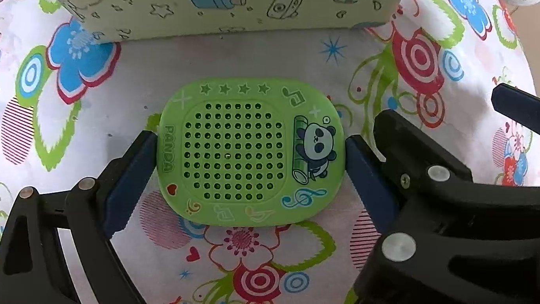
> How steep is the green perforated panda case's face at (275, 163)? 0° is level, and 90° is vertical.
1 degree
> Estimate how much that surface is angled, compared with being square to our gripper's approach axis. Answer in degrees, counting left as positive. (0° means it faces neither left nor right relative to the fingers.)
2
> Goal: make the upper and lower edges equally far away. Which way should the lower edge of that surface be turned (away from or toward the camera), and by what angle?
0 degrees
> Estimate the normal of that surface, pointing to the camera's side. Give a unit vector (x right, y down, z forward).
(0.07, -0.05, -1.00)
